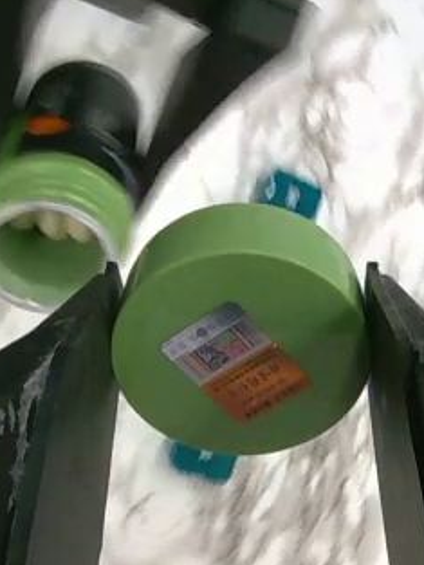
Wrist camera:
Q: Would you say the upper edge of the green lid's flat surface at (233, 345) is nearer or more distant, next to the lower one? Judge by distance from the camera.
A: nearer
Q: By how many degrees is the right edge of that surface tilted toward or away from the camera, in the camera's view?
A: 1 deg toward
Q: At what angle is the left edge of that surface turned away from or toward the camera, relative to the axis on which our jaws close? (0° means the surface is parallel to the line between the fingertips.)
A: 2 deg toward
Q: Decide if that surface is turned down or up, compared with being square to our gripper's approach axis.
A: up
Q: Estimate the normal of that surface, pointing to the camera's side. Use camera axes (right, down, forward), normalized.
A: (-0.04, 0.56, -0.83)
